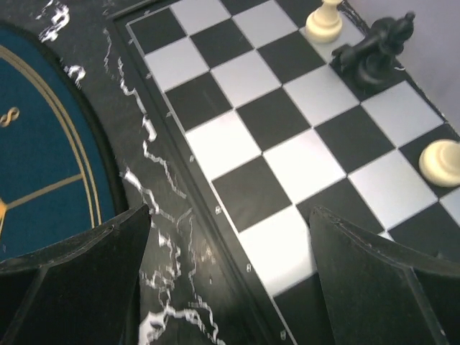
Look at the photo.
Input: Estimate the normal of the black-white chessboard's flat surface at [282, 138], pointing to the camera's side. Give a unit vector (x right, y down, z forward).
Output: (-0.06, -0.35, -0.94)
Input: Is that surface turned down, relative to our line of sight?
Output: no
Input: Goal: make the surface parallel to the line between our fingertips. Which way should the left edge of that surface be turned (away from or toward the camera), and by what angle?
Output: turn it toward the camera by 4 deg
